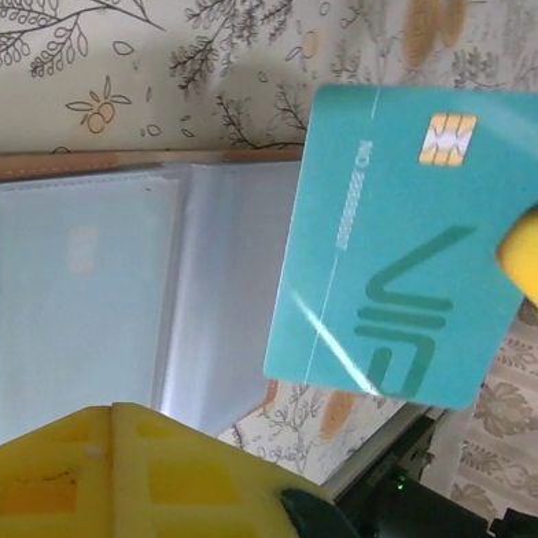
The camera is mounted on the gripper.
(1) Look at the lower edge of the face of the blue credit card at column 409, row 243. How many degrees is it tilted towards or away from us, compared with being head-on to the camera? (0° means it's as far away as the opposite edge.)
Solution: 20 degrees away
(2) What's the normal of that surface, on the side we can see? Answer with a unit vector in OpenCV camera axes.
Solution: x=-0.04, y=0.37, z=-0.93
